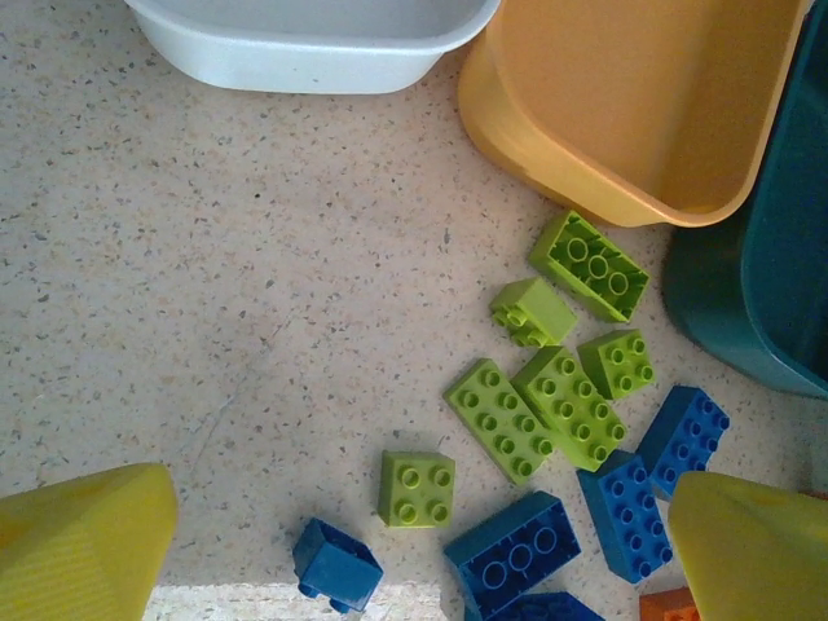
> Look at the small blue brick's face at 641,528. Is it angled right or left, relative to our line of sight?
Right
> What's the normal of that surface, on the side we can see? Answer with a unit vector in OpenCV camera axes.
[0.30, -0.10, -0.95]
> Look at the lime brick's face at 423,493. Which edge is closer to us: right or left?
Left
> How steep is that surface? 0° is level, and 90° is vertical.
4°
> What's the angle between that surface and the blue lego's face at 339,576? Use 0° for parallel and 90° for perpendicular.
4°
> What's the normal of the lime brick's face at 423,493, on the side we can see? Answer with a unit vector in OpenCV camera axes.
[0.33, -0.13, -0.93]
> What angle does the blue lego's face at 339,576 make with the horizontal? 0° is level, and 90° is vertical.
1°
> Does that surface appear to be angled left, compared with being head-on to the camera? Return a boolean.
False
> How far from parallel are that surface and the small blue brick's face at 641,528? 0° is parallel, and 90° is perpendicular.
3°
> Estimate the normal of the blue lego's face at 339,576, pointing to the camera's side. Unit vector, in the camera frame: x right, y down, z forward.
[0.33, -0.06, -0.94]
